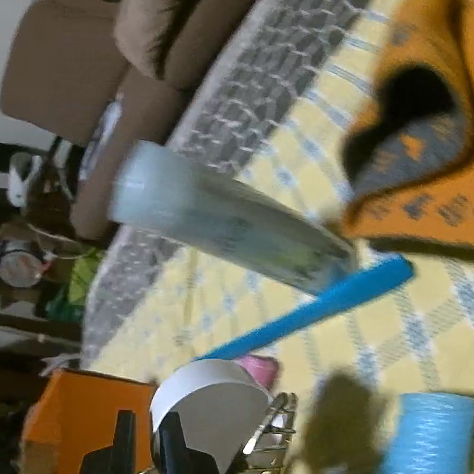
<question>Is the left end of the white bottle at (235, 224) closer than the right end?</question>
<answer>Yes</answer>
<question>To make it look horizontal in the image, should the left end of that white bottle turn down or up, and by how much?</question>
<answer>Turn it down by 25 degrees</answer>
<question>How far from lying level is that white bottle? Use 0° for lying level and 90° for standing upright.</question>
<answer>86 degrees</answer>
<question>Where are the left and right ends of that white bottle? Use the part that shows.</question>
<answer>(118, 174) and (347, 283)</answer>
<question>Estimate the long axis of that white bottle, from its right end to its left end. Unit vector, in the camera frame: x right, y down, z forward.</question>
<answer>x=-0.81, y=-0.37, z=-0.47</answer>
